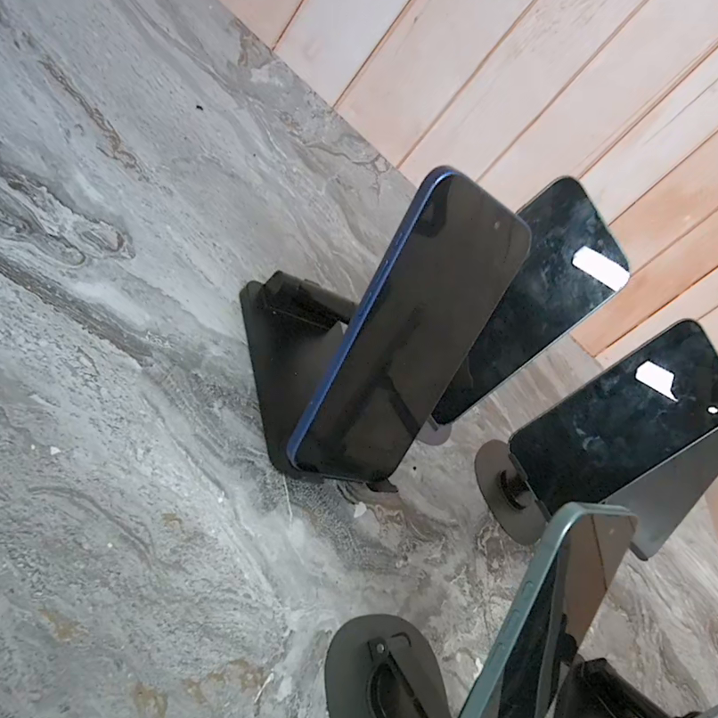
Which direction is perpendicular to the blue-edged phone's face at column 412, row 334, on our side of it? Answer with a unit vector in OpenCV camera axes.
(0.45, 0.50, -0.74)
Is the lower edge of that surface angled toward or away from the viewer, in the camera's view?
away
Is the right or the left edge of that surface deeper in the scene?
right
